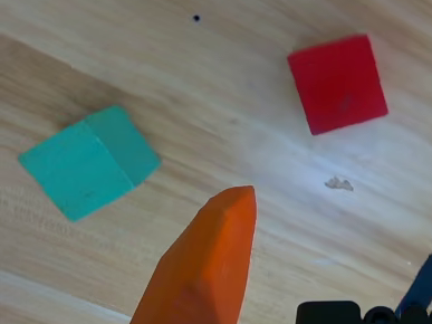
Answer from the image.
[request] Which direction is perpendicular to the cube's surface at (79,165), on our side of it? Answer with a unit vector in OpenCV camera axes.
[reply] (-0.20, 0.32, -0.93)
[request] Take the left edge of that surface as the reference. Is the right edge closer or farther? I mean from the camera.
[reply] closer
